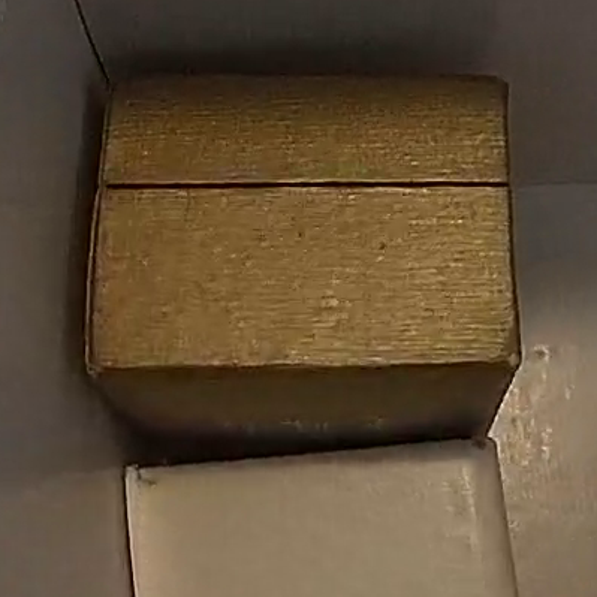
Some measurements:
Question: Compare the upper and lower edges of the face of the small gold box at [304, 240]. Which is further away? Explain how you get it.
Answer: Normal (right, down, forward): [-0.05, -0.29, -0.96]
Result: the upper edge

